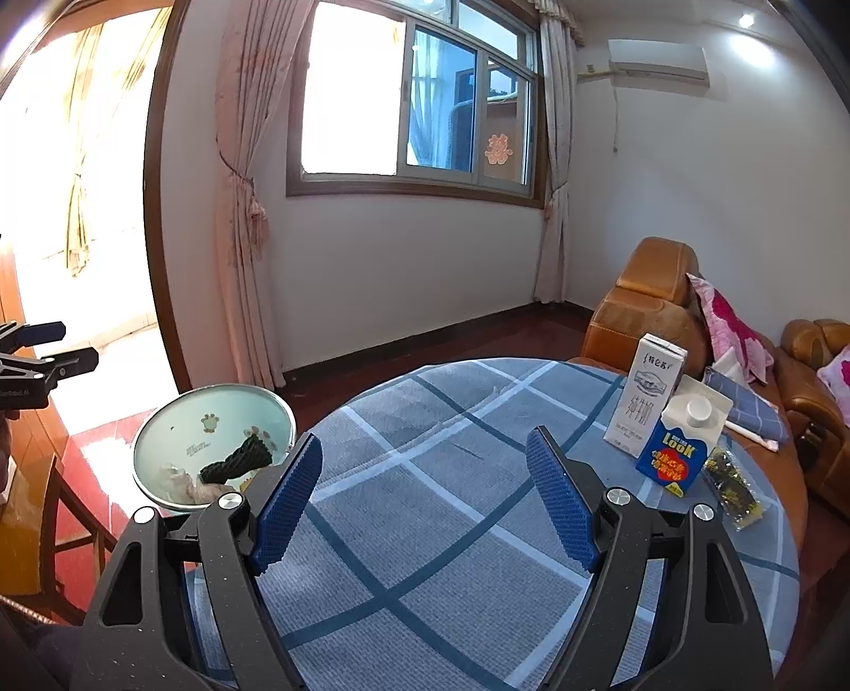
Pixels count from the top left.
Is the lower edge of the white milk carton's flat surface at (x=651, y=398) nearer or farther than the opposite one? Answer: Farther
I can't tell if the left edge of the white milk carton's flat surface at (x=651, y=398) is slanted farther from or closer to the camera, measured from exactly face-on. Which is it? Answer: Farther from the camera
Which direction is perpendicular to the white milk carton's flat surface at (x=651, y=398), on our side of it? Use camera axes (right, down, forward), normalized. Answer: x=-0.78, y=0.22, z=-0.58
